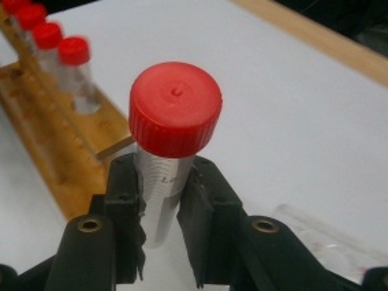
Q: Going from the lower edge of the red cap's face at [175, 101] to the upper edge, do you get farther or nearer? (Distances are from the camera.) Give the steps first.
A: Normal (right, down, forward): x=0.19, y=-0.49, z=-0.85
Result: Farther.
